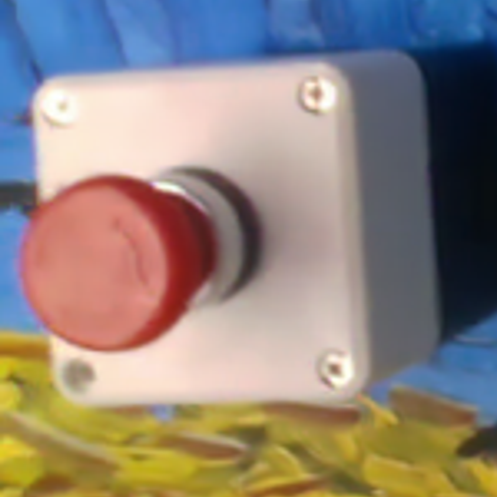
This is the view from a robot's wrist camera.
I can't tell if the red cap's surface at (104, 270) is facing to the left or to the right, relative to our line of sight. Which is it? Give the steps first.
Normal (right, down, forward): x=-0.54, y=0.17, z=-0.83
Result: to the left
